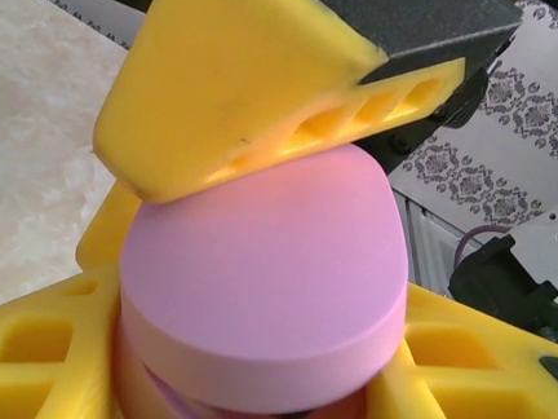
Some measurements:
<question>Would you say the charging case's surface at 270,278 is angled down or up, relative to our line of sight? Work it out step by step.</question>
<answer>Normal (right, down, forward): x=0.06, y=-0.75, z=-0.66
Result: Up</answer>
